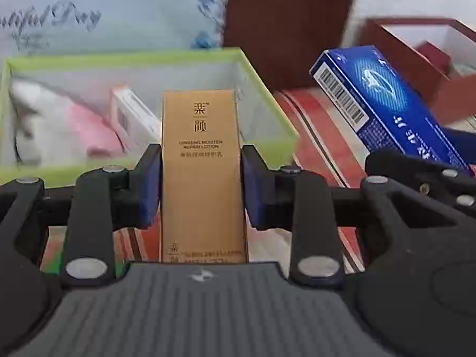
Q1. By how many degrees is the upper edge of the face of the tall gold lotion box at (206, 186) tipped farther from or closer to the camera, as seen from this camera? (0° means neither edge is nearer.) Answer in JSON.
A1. {"direction": "farther", "degrees": 20}

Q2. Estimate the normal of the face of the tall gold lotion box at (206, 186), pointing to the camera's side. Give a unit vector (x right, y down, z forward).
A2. (0.06, -0.36, -0.93)

